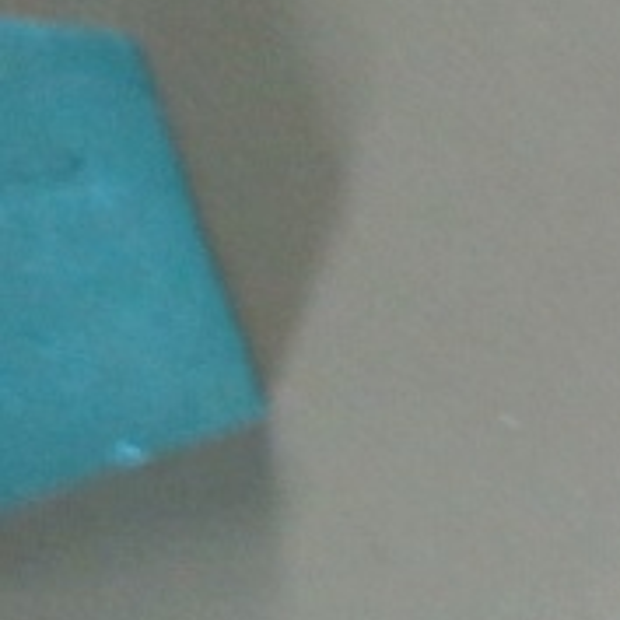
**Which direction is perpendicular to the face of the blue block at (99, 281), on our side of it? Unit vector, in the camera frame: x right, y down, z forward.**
(0.82, -0.23, -0.53)

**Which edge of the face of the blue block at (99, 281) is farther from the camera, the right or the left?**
right

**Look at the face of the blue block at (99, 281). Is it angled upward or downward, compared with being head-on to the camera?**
up

